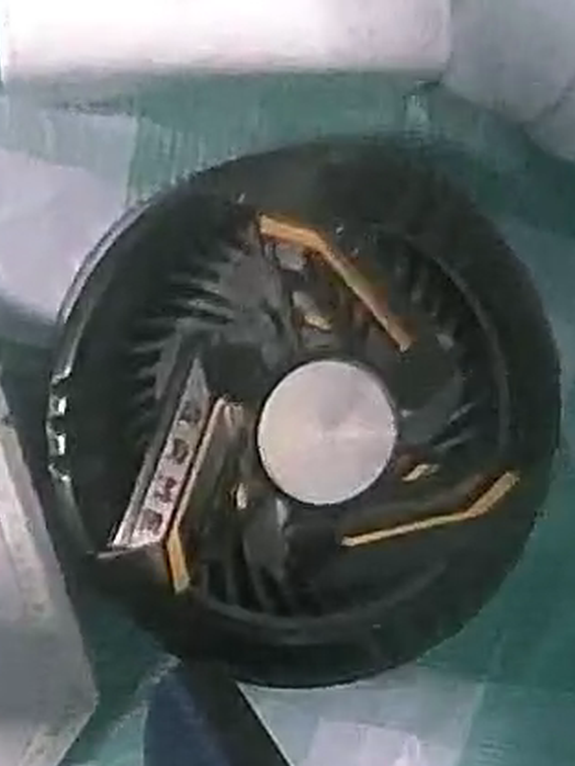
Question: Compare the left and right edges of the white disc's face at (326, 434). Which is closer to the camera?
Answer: left

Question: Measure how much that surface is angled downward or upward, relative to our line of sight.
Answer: 7 degrees down

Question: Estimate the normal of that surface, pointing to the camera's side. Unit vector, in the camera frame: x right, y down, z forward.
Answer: [0.21, 0.07, -0.98]

